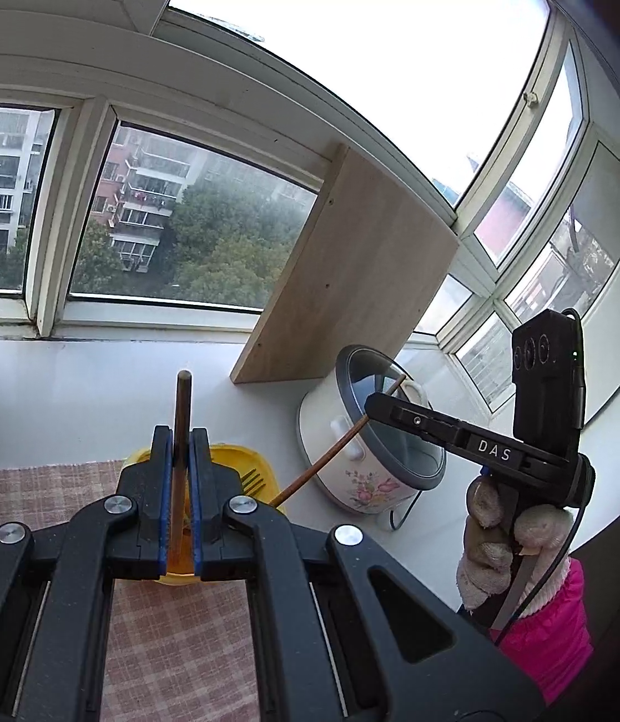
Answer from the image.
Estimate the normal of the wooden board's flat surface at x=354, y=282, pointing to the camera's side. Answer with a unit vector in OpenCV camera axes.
x=0.59, y=0.65, z=-0.48
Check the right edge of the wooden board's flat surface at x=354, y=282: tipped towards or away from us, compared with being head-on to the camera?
Away.
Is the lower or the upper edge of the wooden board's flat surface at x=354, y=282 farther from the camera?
Lower.
